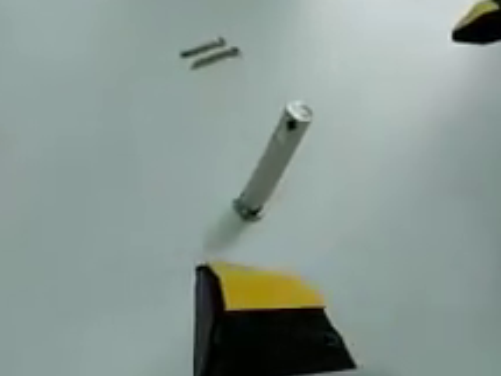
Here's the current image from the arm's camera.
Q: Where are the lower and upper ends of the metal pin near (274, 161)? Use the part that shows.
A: (242, 218) and (302, 103)
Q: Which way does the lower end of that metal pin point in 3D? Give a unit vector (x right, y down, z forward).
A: x=-0.37, y=0.67, z=0.64
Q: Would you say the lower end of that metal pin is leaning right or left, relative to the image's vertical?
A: Left.
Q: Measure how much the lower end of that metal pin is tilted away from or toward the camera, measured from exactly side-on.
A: Away from the camera by 37 degrees.
